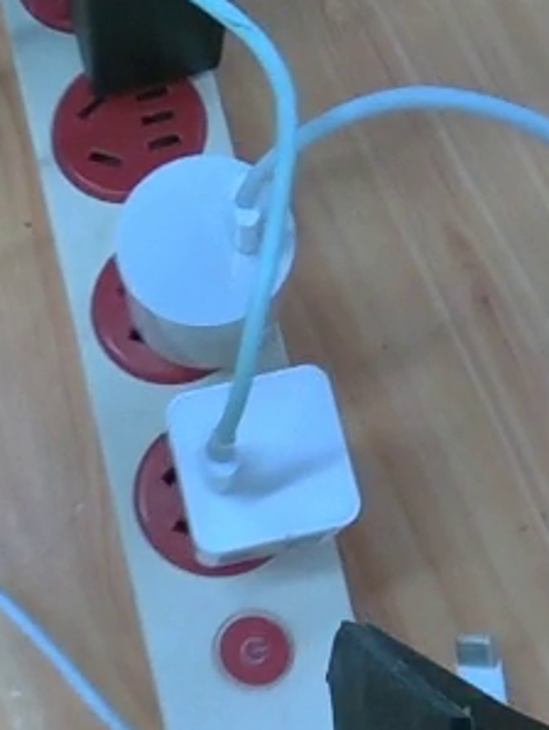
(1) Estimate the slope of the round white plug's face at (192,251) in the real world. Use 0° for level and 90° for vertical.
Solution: 0°
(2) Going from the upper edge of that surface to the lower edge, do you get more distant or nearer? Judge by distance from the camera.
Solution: Nearer
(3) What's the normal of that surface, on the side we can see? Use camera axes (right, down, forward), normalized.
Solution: x=0.06, y=-0.27, z=-0.96
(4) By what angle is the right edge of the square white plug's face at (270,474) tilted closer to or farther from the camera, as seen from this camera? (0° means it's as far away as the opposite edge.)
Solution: Farther from the camera by 6°
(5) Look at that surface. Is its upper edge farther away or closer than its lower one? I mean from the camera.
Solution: Farther away
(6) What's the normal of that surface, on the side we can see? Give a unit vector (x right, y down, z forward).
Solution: x=0.11, y=-0.26, z=-0.96
